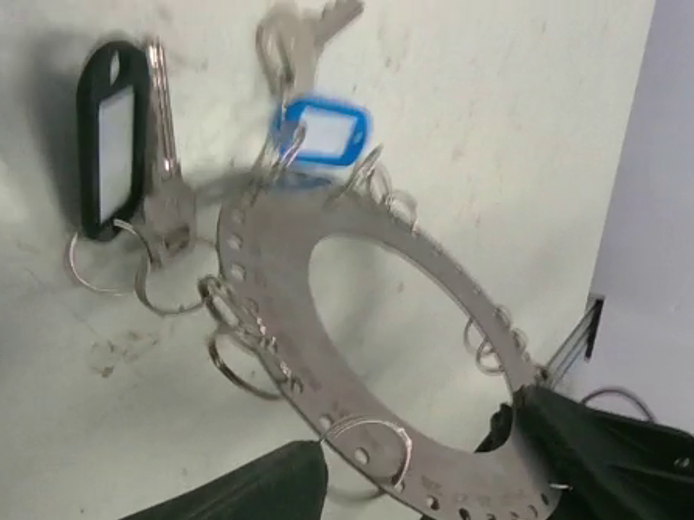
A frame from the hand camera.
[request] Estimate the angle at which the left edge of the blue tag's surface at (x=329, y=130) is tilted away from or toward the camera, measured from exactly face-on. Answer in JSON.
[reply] {"direction": "toward", "degrees": 55}
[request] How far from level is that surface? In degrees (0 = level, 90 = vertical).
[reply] 2 degrees
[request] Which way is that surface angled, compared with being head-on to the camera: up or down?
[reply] down
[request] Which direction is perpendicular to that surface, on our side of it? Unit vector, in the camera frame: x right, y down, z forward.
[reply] [0.82, 0.26, -0.52]
